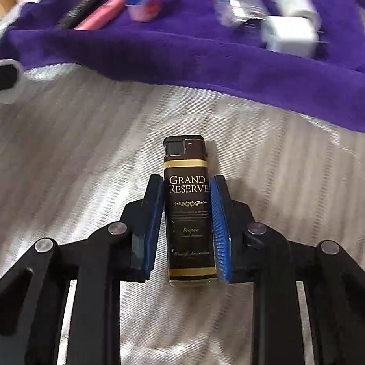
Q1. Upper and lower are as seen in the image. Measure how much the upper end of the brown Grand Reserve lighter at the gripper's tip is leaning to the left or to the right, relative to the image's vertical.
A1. 4 degrees left

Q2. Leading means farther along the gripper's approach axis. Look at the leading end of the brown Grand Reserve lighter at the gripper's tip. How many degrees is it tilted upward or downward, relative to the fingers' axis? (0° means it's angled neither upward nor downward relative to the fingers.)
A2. 44 degrees up

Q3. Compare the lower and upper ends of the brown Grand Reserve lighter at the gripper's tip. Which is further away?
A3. upper

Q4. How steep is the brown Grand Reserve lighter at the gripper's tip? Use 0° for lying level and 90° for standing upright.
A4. 2 degrees

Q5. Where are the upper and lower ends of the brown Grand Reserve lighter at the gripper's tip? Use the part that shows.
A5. <184, 135> and <194, 282>

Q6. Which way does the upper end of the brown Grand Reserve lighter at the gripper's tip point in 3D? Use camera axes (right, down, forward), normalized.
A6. (-0.06, -0.96, 0.28)

